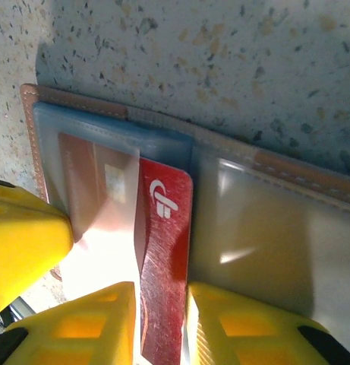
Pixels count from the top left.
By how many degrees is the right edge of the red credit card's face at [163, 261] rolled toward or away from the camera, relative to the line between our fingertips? 38 deg toward the camera
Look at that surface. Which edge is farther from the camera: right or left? the left edge
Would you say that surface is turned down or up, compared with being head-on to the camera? down
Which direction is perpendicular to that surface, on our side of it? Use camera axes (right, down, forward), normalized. [-0.57, 0.33, -0.75]
